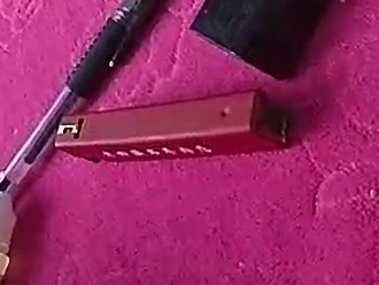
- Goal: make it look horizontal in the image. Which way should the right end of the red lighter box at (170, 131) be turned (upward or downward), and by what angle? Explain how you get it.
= Ends: right (286, 118); left (54, 140)
Result: turn it 5° down
